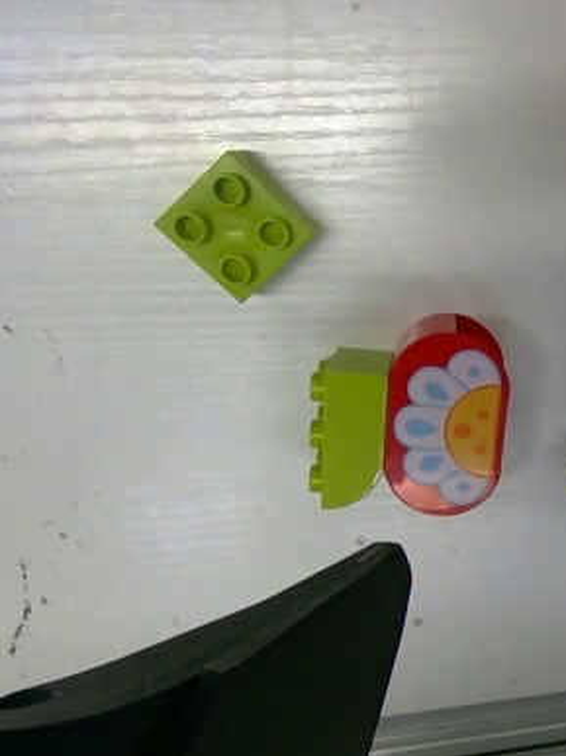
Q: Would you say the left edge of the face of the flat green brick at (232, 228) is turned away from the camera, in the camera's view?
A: Yes
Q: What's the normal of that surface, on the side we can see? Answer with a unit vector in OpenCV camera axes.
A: x=-0.14, y=0.26, z=-0.95
